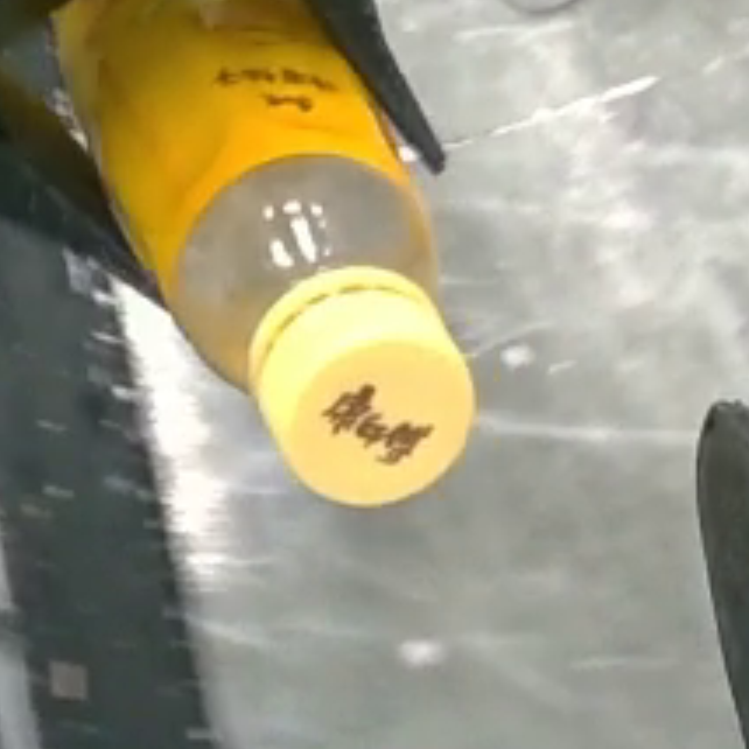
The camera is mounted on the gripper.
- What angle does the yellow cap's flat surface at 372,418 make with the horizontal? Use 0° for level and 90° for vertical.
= 44 deg
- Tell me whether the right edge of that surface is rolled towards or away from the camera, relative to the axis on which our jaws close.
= away from the camera
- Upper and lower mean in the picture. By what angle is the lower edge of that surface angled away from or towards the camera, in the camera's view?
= away from the camera by 27 deg
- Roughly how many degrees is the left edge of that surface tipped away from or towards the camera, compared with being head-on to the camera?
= towards the camera by 17 deg
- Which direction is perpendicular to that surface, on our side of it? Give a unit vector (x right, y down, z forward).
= (0.27, 0.40, -0.88)
